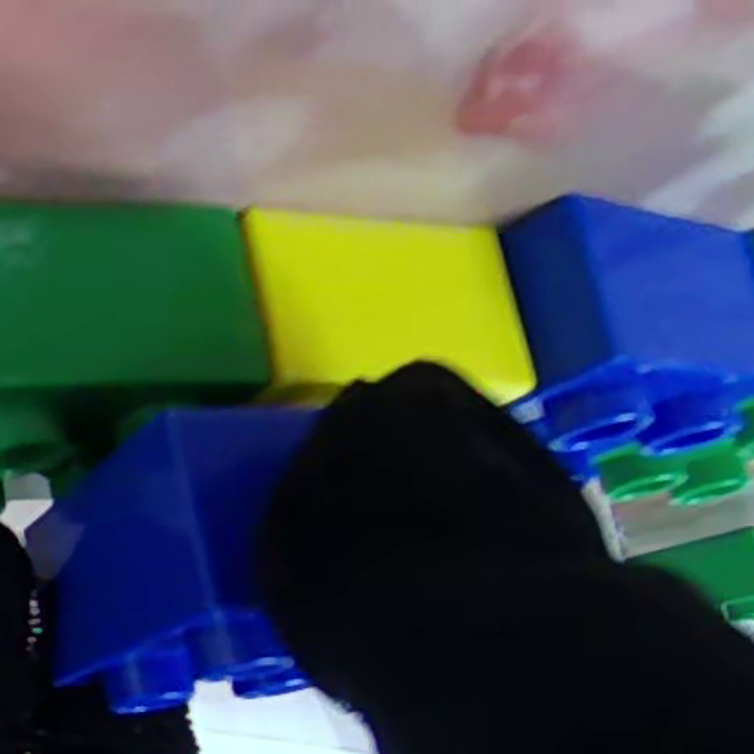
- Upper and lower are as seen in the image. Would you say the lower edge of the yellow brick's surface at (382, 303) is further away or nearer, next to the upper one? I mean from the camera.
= nearer
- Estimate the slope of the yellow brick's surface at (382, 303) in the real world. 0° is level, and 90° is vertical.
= 87 degrees
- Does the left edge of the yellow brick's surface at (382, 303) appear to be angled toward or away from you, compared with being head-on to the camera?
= toward
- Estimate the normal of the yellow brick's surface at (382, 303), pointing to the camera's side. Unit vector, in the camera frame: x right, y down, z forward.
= x=0.65, y=-0.37, z=-0.67
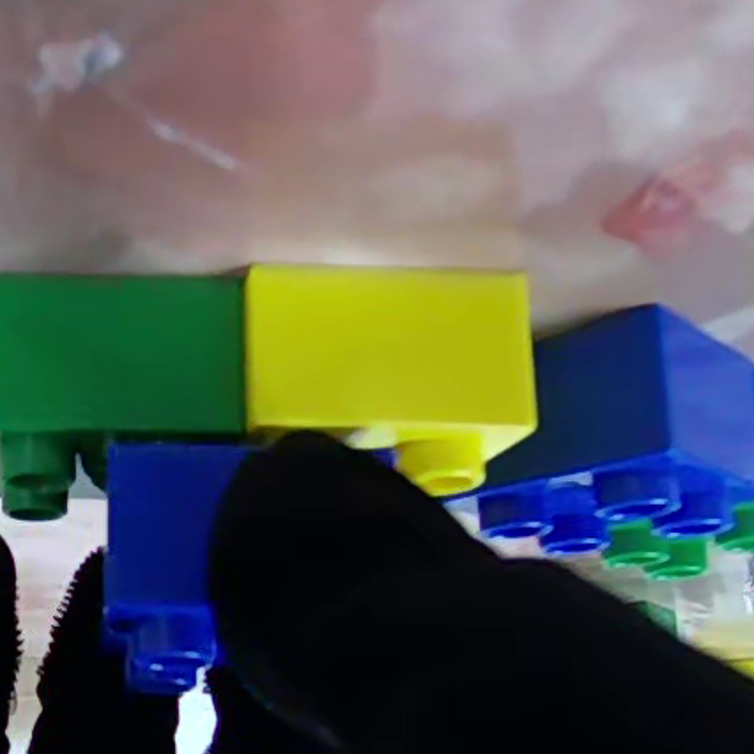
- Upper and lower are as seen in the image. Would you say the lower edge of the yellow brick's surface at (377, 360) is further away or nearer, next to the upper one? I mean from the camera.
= nearer
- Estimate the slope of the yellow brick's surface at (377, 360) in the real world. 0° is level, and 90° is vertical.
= 80 degrees
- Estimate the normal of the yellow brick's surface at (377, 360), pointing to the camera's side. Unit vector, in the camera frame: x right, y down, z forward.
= x=0.33, y=-0.21, z=-0.92
